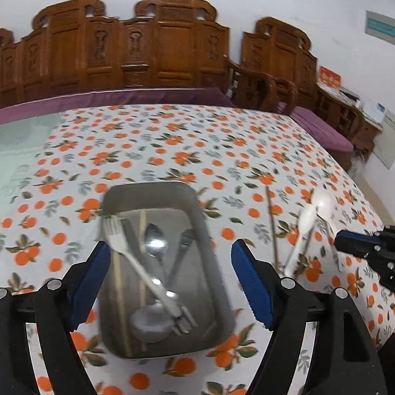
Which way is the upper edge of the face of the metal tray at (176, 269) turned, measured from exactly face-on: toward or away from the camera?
Away
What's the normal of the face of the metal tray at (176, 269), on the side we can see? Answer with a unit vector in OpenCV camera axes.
(0.18, -0.68, -0.72)
